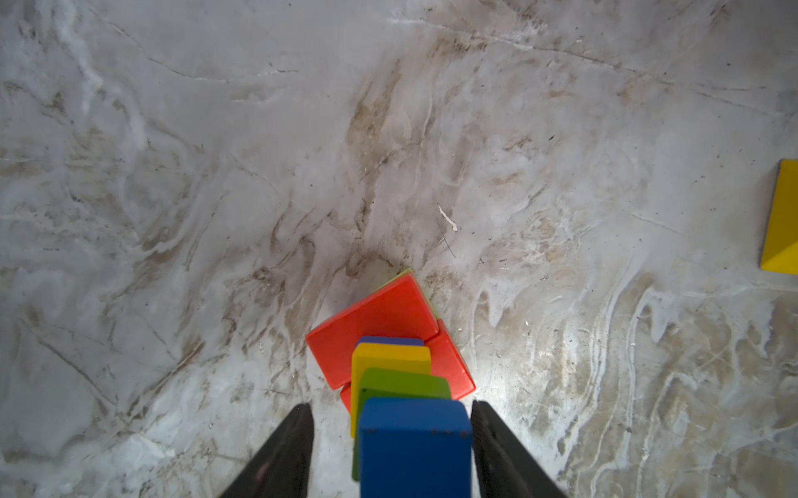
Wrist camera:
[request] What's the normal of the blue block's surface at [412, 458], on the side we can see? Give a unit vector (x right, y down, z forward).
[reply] (-0.06, -0.06, -1.00)
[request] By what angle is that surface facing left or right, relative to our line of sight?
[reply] left by 1 degree
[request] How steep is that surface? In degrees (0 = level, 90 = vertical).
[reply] 4 degrees
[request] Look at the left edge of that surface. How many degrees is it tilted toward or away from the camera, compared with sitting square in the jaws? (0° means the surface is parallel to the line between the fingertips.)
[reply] away from the camera by 5 degrees
